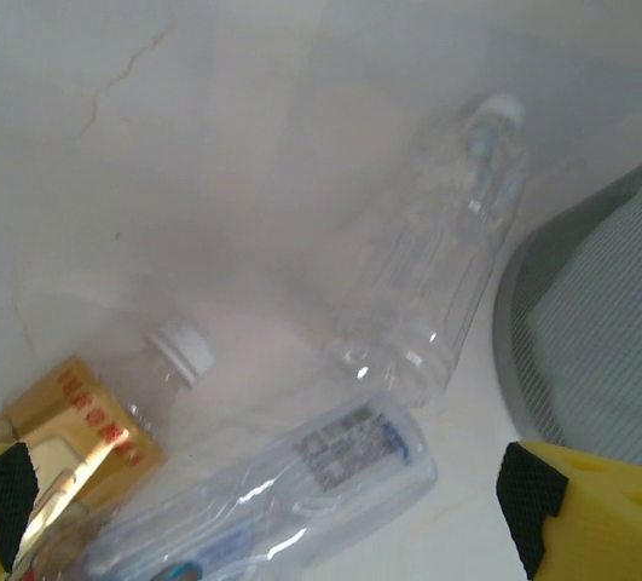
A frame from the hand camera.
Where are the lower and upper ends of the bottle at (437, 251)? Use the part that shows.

(381, 392) and (498, 92)

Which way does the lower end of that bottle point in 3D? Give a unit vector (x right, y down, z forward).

(-0.39, 0.75, -0.53)

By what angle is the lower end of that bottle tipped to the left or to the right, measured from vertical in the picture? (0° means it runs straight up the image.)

21 degrees left.

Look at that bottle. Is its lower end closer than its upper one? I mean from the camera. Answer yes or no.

Yes.

